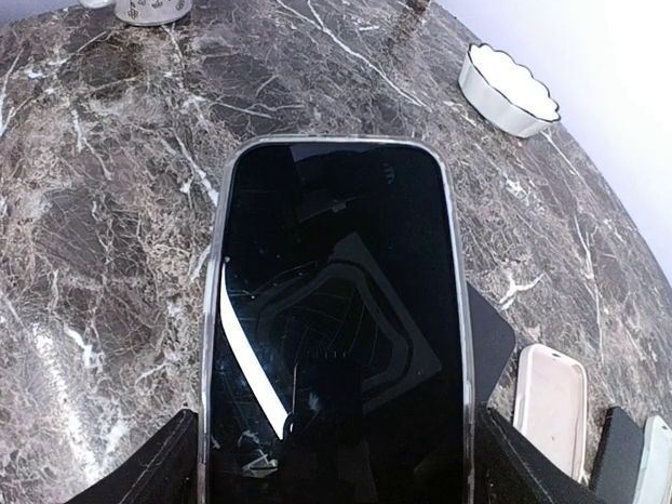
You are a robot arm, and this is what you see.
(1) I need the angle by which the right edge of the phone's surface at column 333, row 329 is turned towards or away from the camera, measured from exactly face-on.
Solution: 0°
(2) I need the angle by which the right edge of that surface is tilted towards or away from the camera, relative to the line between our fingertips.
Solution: 1° away from the camera
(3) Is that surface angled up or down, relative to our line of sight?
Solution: up
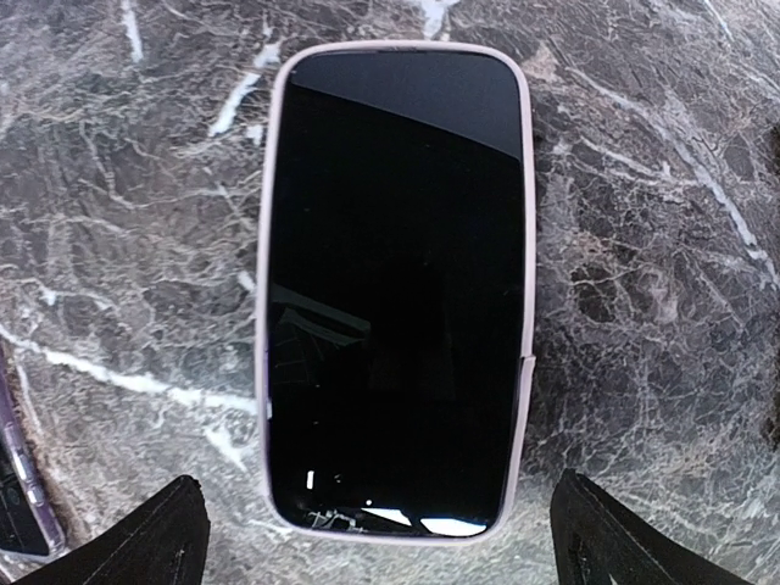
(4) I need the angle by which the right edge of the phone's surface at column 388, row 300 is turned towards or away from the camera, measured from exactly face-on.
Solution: 3° towards the camera
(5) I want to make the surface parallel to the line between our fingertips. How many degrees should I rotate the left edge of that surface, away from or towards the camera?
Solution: turn it 4° towards the camera
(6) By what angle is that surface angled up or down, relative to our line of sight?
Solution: 2° down
